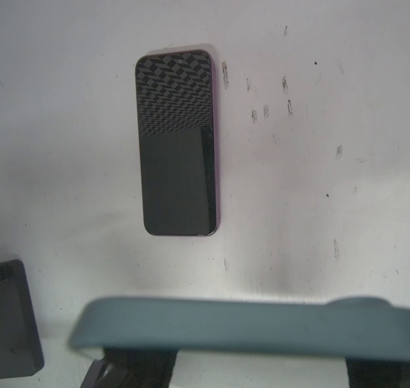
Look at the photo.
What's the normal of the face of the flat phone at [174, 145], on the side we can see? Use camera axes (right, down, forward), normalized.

(-0.33, 0.03, -0.94)

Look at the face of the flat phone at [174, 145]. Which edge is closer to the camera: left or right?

right

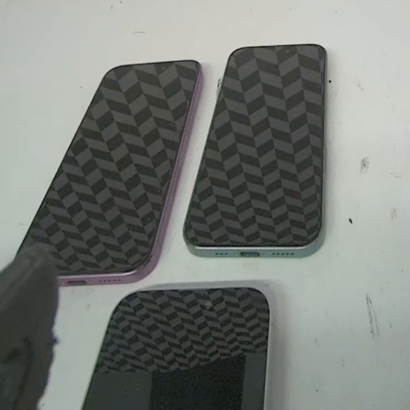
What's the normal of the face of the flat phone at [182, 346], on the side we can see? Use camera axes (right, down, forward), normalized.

(-0.23, -0.61, -0.76)

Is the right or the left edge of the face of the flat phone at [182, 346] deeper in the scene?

left

